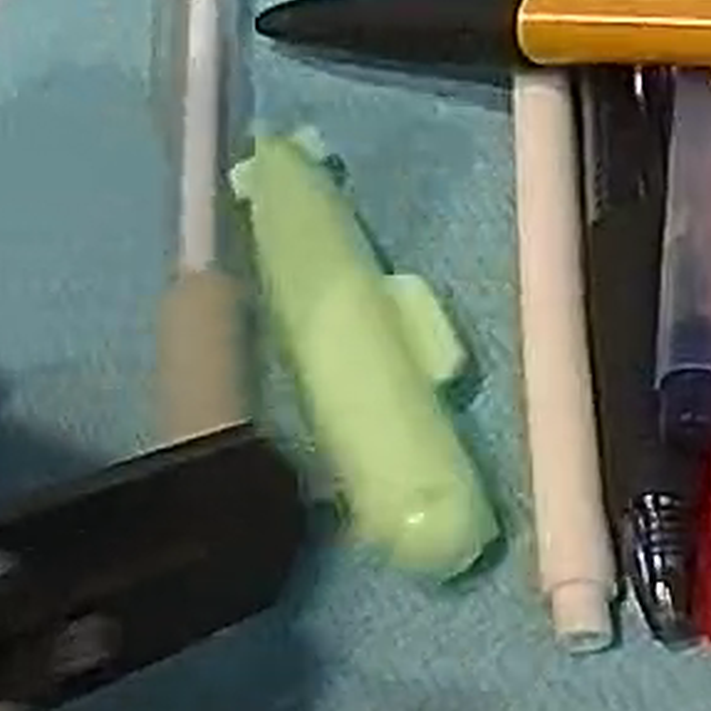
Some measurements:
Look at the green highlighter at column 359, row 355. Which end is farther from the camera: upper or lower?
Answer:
The upper end
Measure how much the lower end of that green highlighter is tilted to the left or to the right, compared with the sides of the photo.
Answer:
To the right by 23 deg
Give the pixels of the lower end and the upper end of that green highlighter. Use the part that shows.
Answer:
column 459, row 574 and column 268, row 134
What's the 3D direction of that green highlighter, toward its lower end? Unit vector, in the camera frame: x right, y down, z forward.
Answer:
x=0.32, y=0.71, z=-0.63
